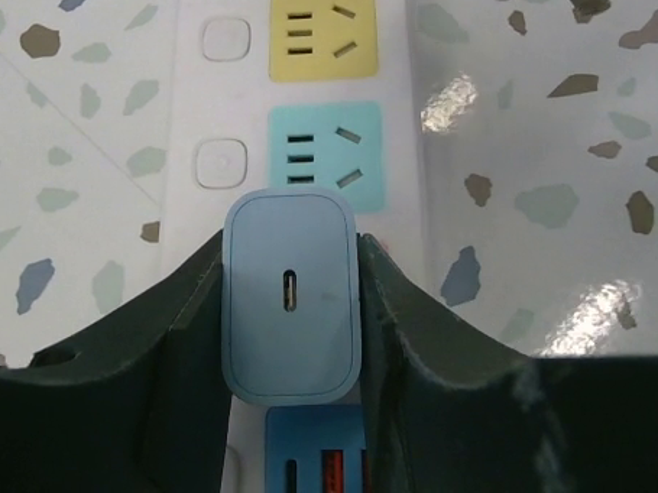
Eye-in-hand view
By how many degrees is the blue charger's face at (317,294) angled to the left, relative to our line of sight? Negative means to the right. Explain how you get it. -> Normal (right, down, forward): [-0.03, -0.14, -0.99]
Result: 3
